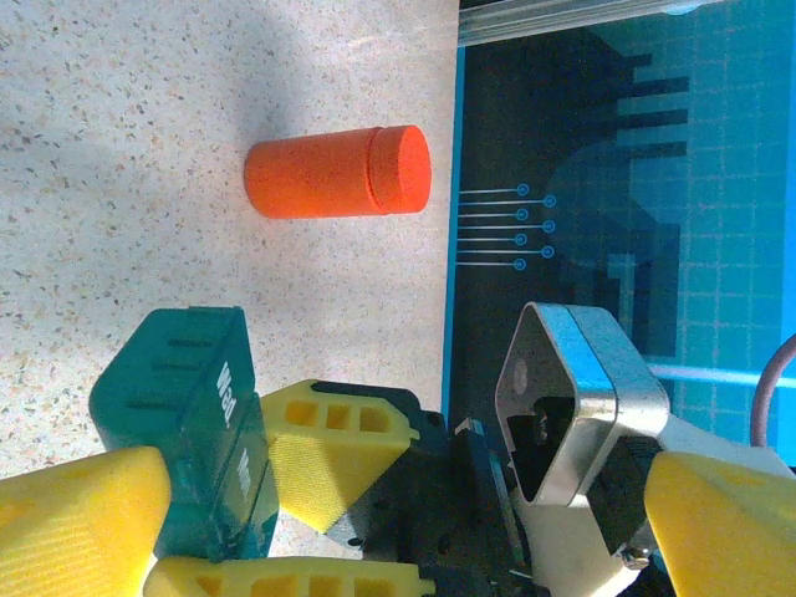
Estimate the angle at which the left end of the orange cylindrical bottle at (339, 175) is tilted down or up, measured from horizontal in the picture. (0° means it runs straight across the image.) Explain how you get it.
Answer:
Ends: left (245, 185); right (430, 166)
Result: Down by 6°
